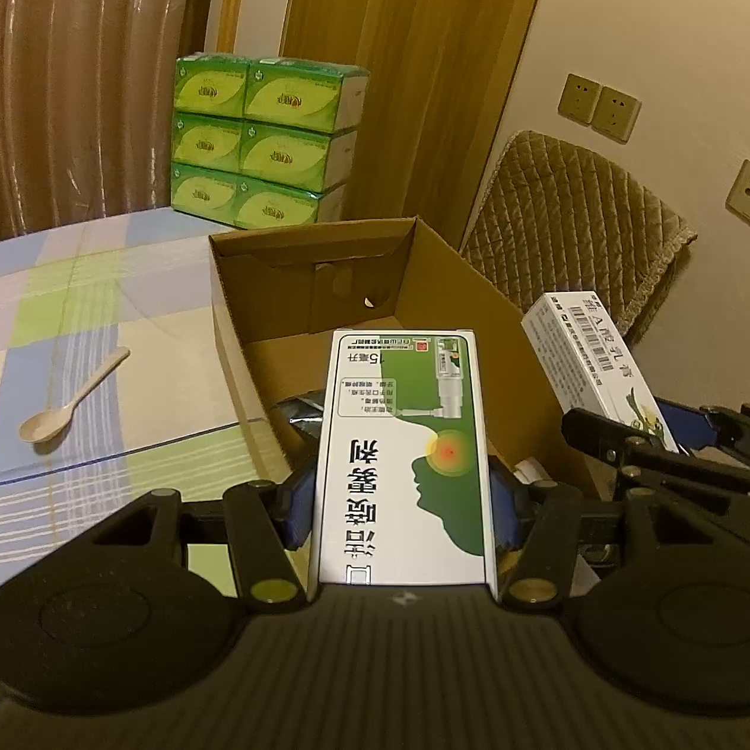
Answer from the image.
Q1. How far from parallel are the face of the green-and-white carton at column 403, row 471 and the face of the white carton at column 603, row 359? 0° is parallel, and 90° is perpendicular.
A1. 15 degrees

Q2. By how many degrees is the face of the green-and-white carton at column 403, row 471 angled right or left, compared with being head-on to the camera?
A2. 0 degrees

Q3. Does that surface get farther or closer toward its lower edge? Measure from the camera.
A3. Closer

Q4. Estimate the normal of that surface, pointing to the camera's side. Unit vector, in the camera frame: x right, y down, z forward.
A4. [-0.05, -0.58, -0.82]

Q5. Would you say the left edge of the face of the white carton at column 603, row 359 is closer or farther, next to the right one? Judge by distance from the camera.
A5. Closer

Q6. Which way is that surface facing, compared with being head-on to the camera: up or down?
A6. Up

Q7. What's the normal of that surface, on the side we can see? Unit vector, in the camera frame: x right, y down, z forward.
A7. [0.19, -0.48, -0.85]

